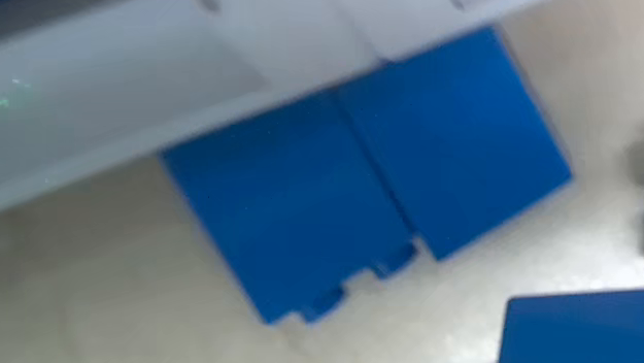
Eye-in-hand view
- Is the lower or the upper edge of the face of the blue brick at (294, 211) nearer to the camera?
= the upper edge
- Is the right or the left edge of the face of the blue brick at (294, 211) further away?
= the left edge
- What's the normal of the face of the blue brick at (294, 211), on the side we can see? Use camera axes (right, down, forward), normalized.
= (-0.29, 0.25, -0.92)
